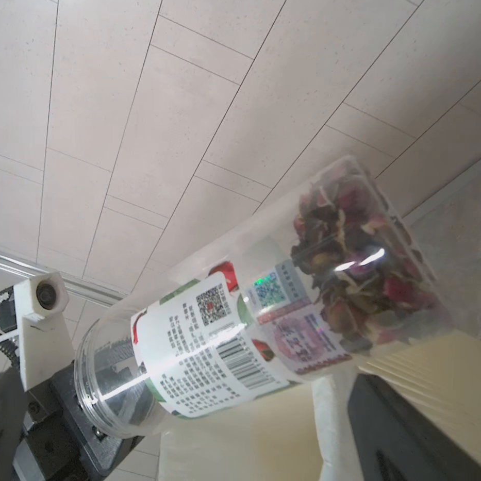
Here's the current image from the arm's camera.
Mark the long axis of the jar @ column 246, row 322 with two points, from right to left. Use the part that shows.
column 420, row 251 and column 76, row 392
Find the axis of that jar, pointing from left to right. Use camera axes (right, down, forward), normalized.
x=0.81, y=-0.42, z=-0.41
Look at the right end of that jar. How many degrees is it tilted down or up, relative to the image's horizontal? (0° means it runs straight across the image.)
22 degrees up
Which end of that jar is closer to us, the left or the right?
Right
